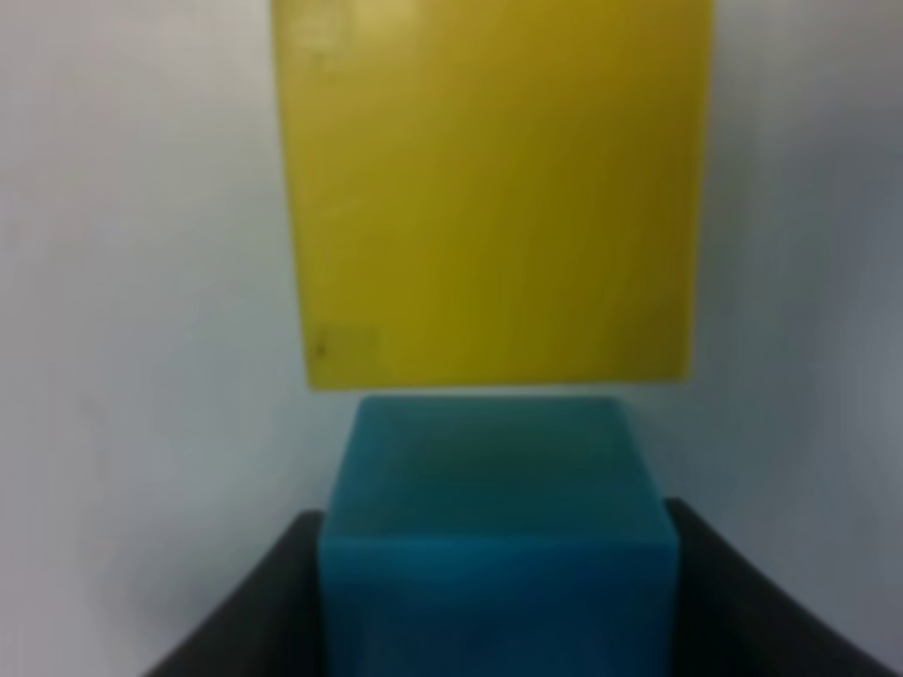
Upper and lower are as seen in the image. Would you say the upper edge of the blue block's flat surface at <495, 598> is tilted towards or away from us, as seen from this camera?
Towards us.
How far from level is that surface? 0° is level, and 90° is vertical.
2°.
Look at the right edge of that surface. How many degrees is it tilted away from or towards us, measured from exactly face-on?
Away from us by 4°.
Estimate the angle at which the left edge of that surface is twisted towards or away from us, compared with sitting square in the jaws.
Away from us by 1°.
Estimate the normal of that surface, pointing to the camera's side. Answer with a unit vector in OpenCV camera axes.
x=0.02, y=0.29, z=-0.96
